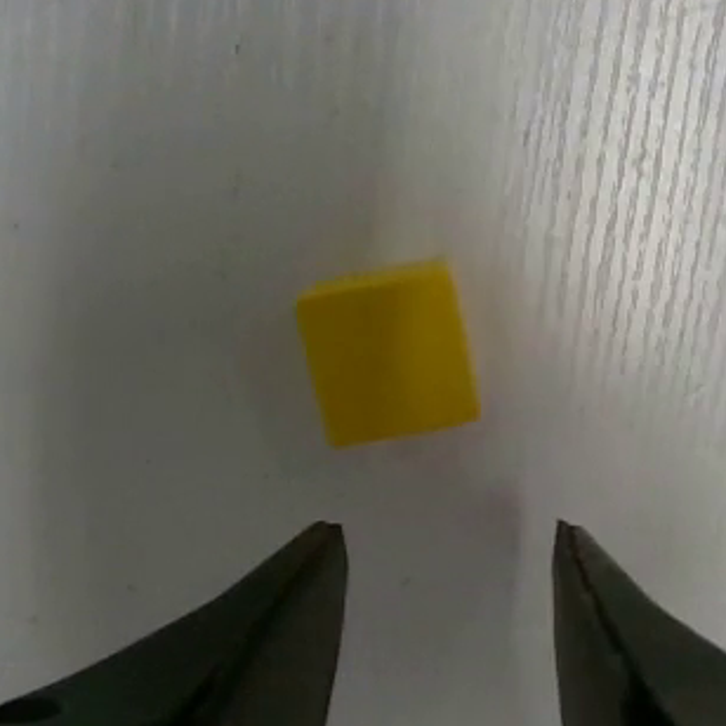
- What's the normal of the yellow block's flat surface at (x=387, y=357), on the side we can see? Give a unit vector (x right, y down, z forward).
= [-0.08, 0.10, -0.99]
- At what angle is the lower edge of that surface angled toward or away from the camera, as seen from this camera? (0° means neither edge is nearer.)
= 5° away from the camera.
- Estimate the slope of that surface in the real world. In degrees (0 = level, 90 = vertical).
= 5°.
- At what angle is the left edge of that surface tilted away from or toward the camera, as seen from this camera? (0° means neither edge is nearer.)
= 3° away from the camera.
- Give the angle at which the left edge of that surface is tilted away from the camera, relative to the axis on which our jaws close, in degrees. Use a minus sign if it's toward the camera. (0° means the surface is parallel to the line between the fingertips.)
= -3
